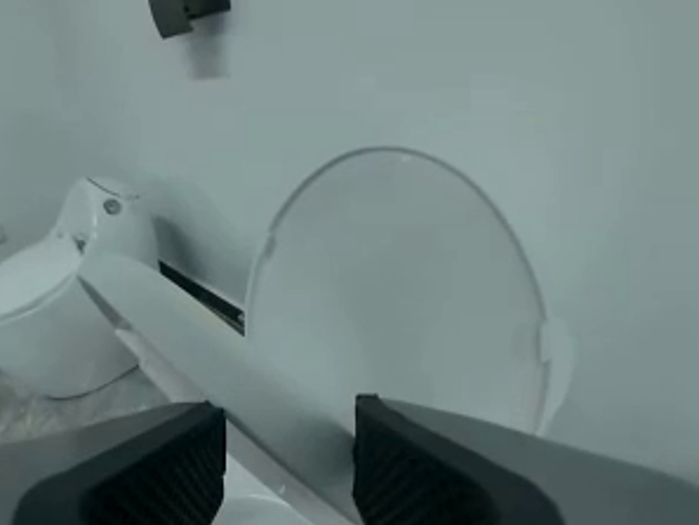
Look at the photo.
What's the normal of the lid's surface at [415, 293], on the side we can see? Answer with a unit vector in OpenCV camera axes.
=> [-0.54, 0.31, -0.78]
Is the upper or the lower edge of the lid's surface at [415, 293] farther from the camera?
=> lower
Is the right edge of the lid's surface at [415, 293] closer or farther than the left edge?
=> closer
